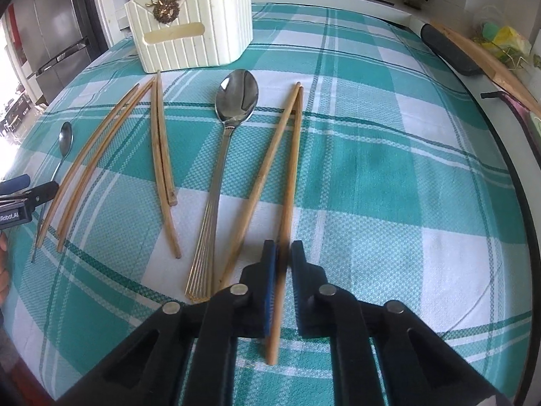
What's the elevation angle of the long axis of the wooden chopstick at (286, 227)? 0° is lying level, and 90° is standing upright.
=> 0°
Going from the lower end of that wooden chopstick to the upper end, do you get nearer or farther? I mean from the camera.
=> Farther
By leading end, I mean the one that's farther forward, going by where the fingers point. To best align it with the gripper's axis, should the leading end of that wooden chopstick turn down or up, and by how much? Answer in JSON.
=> {"turn": "down", "degrees": 43}
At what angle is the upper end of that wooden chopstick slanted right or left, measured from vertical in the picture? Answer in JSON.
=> {"direction": "right", "degrees": 6}
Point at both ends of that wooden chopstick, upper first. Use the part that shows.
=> (300, 86) and (270, 365)
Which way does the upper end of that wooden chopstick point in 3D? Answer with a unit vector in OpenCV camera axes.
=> [0.13, -0.88, 0.46]
